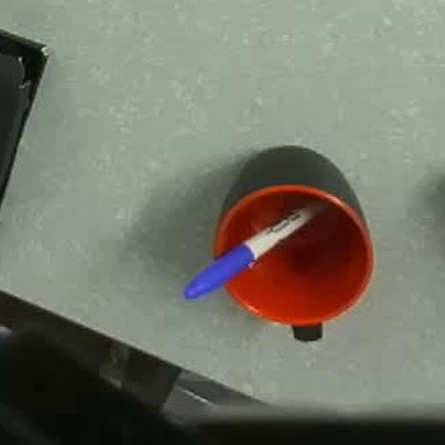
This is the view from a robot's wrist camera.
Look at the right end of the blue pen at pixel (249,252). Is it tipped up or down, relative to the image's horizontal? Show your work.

Ends: right (315,207); left (185,296)
Result: up

